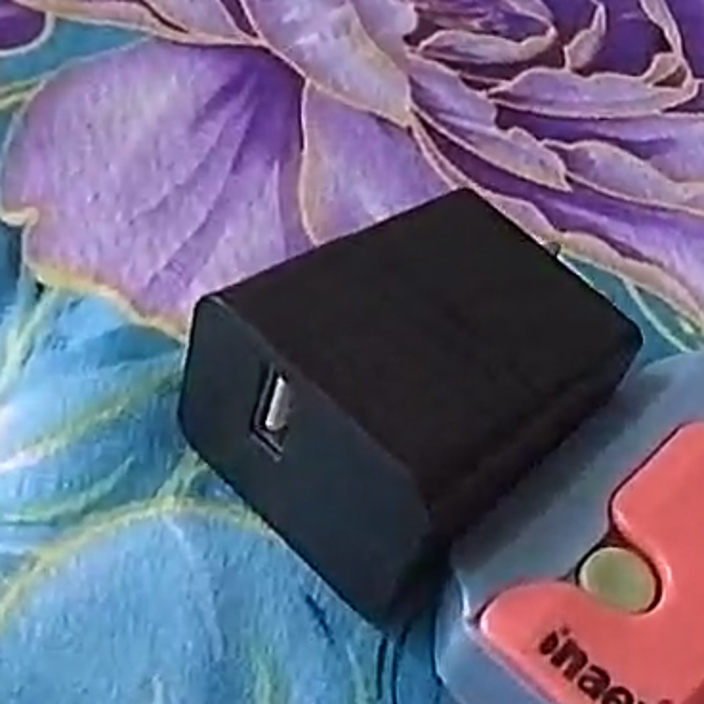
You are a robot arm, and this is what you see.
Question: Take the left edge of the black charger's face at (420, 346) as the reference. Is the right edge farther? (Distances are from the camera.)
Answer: Yes.

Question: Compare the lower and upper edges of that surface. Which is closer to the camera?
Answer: The lower edge.

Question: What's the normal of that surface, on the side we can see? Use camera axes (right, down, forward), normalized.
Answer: (0.24, -0.68, -0.70)

